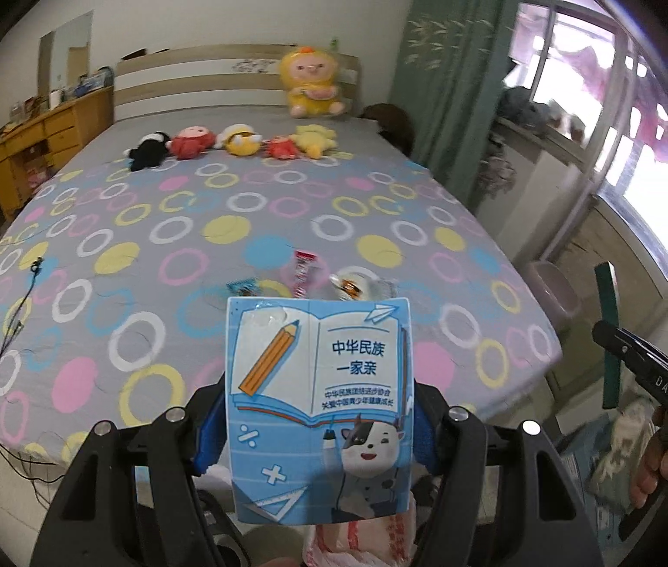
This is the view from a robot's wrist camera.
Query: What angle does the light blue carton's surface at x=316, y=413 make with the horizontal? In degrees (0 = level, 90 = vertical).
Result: 25 degrees
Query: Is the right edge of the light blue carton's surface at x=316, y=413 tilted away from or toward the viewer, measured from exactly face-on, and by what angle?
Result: 4 degrees away from the viewer
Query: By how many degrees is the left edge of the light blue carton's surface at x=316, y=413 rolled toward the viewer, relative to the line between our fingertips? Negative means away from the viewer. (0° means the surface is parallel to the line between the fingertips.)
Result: 3
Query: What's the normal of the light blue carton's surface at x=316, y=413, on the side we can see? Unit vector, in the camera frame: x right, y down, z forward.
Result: (0.12, -0.32, -0.94)
